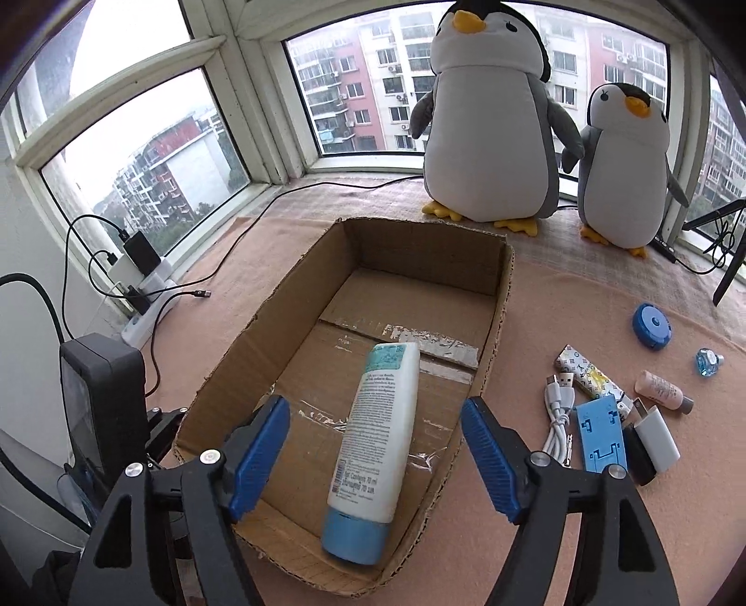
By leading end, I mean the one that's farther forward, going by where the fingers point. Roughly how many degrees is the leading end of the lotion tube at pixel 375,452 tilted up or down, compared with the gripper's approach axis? up by 44°
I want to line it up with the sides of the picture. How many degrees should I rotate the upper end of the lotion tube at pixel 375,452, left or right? turn it left by 12°
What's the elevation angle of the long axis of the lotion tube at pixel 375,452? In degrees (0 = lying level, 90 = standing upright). 4°
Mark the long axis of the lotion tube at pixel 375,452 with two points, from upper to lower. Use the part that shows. 398,339 and 349,562
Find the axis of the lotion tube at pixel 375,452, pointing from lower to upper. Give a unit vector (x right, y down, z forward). x=0.21, y=-0.80, z=0.56
